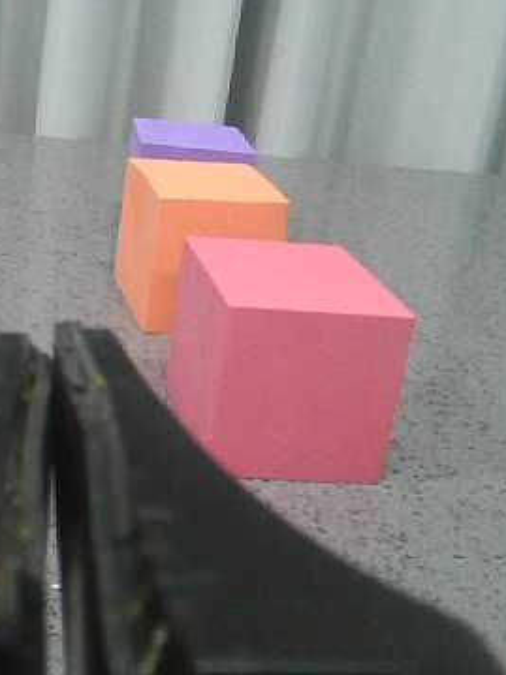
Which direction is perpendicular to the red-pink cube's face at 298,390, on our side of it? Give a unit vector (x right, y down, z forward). [0.26, 0.46, -0.85]
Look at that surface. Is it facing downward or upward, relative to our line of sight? down
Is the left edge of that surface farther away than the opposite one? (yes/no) no
